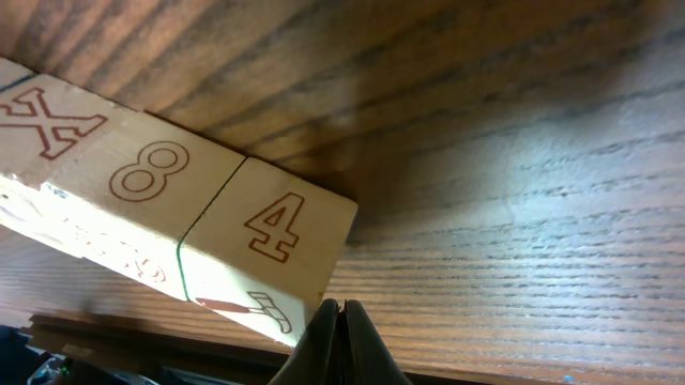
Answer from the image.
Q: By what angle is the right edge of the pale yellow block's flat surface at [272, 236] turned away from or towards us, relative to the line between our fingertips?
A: Away by 13°
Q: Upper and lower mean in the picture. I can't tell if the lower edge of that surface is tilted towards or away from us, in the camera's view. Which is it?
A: Towards
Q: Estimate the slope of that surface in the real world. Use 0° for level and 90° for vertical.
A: 84°
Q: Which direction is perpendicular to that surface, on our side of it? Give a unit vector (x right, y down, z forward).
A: (0.22, -0.54, -0.81)
